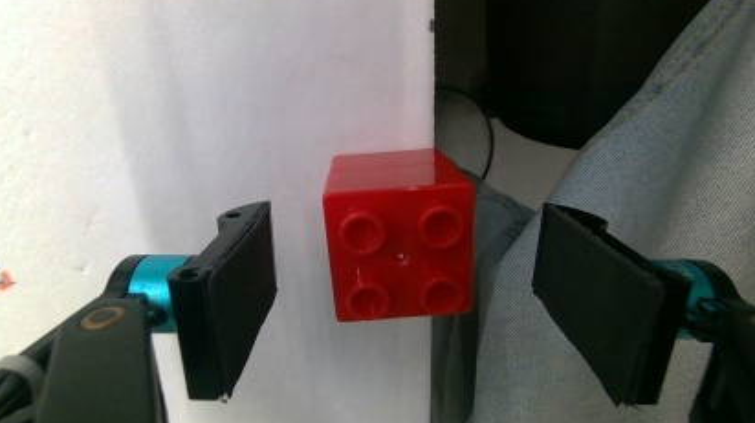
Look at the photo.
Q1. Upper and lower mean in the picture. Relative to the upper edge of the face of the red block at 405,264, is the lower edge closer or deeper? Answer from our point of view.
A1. deeper

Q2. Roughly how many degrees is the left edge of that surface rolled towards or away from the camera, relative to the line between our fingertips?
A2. 1 degree away

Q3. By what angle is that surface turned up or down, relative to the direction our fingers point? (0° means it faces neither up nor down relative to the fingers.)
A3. 3 degrees up

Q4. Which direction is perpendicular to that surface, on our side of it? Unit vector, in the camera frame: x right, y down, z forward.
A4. (0.01, 0.25, -0.97)

